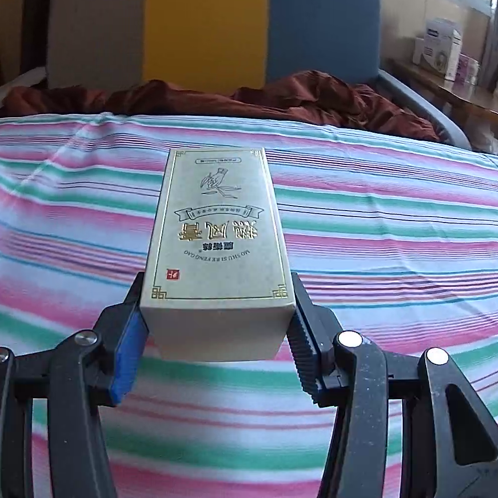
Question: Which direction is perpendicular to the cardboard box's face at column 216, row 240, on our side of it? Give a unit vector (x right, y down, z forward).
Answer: (0.03, -0.60, -0.80)

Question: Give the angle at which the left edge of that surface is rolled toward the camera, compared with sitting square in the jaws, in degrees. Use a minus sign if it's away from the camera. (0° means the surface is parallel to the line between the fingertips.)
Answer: -3

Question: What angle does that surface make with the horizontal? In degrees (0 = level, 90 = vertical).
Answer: 9°

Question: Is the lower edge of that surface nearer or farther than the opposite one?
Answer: nearer

